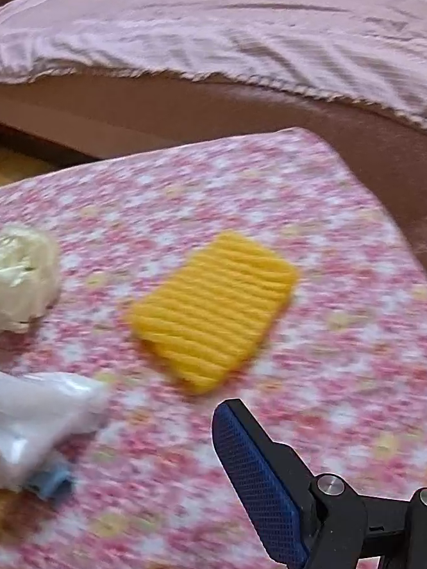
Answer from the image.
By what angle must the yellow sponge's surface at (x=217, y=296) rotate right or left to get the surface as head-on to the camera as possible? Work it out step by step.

Normal (right, down, forward): x=-0.01, y=-0.63, z=-0.78
Result: 0°.

